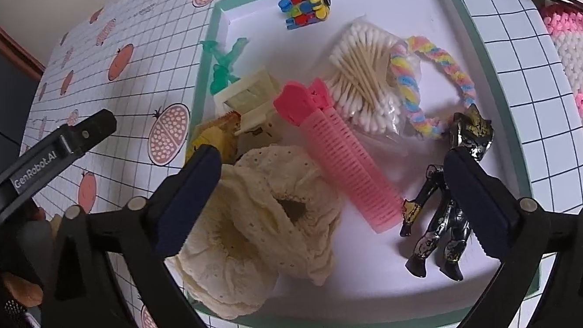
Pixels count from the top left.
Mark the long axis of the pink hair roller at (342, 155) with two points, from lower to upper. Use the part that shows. (394, 227) and (292, 80)
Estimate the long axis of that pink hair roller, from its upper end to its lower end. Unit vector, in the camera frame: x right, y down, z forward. x=0.52, y=0.85, z=-0.13
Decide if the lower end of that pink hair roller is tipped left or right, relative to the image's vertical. Right
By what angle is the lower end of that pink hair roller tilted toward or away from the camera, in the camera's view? 3 degrees toward the camera
